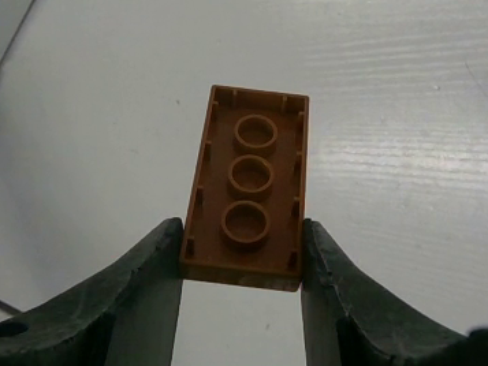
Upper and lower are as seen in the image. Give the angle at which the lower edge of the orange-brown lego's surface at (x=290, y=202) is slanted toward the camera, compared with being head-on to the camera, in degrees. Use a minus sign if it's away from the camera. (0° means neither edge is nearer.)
29
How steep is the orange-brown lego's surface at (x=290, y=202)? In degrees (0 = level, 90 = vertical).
65°
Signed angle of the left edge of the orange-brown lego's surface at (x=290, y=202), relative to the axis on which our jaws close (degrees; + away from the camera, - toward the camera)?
-4
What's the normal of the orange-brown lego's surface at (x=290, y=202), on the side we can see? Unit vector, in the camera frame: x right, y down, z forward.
[0.03, -0.52, -0.86]
